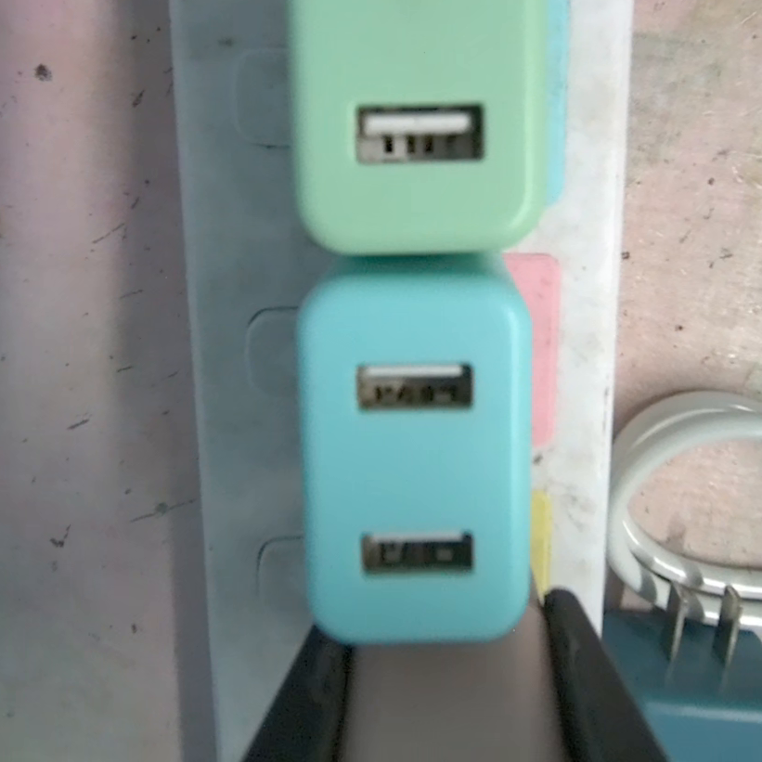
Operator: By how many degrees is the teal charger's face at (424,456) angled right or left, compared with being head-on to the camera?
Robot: 0 degrees
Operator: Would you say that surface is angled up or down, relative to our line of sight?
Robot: down
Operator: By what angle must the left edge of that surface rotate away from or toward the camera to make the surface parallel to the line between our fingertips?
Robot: turn it away from the camera by 1 degree
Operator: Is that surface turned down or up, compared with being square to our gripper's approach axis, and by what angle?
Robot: up by 18 degrees
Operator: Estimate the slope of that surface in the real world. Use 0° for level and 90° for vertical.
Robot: 2 degrees
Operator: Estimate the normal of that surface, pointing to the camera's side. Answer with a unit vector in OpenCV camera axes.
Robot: x=-0.07, y=0.32, z=-0.94
